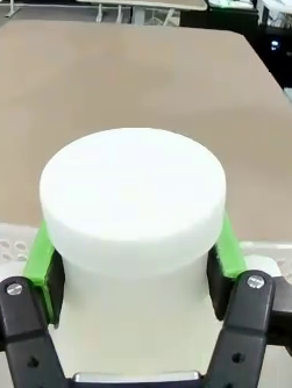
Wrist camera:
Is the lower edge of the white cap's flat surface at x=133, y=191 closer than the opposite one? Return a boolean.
True
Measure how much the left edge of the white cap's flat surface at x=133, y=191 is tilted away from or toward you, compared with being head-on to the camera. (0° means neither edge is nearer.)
3 degrees away from me.
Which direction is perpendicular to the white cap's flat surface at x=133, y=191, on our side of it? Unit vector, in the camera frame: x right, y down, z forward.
(-0.01, -0.76, -0.65)
